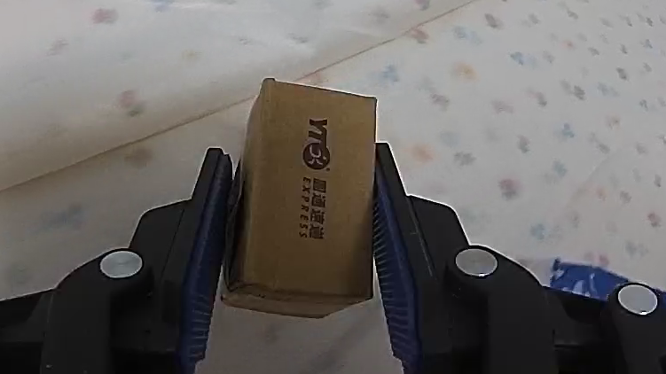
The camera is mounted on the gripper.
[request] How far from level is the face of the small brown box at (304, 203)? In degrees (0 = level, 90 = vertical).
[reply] 10°.
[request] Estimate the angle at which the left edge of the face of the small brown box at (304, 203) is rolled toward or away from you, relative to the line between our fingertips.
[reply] Toward me by 8°.
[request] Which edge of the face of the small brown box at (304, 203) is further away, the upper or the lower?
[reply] The upper edge.
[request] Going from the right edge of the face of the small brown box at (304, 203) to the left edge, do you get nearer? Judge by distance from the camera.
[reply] Yes.
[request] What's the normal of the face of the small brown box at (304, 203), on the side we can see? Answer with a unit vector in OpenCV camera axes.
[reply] (0.21, -0.34, -0.92)
